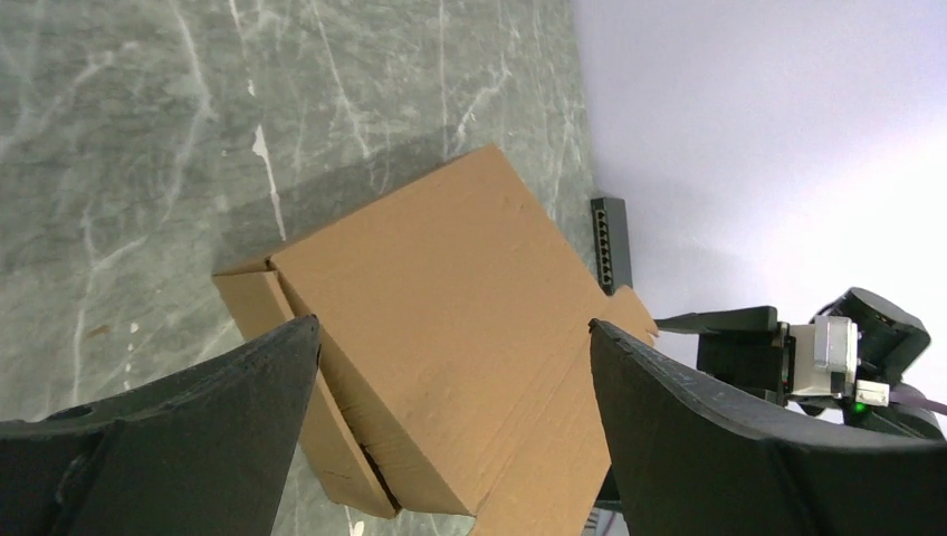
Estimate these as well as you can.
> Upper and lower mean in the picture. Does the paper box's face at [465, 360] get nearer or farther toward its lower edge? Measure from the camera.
Nearer
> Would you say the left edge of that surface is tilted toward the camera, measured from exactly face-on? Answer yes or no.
Yes
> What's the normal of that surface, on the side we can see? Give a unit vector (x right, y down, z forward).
x=0.64, y=-0.40, z=-0.66
